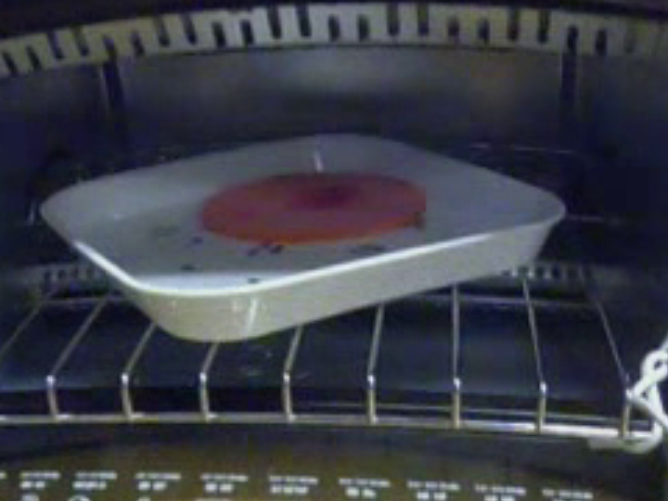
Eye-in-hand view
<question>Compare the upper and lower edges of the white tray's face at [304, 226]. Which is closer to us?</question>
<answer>Lower.</answer>
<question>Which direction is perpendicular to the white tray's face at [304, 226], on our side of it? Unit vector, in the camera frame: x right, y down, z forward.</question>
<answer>[-0.05, -0.89, -0.45]</answer>
